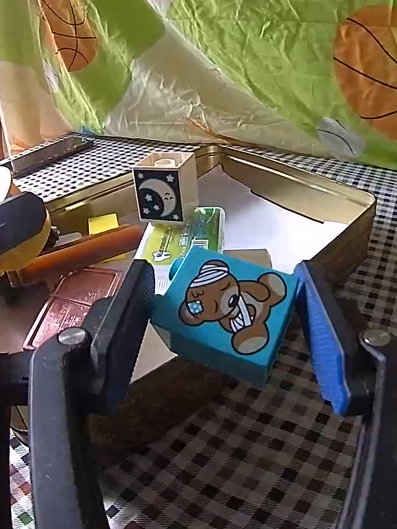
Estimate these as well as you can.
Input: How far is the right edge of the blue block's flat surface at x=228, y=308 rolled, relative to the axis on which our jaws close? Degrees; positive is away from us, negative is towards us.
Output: -4
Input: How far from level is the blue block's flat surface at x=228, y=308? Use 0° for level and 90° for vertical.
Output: 21°.
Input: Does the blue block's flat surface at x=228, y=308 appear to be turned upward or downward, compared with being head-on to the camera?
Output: Upward.
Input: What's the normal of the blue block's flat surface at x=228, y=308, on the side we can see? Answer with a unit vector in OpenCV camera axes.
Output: [-0.12, -0.50, -0.86]
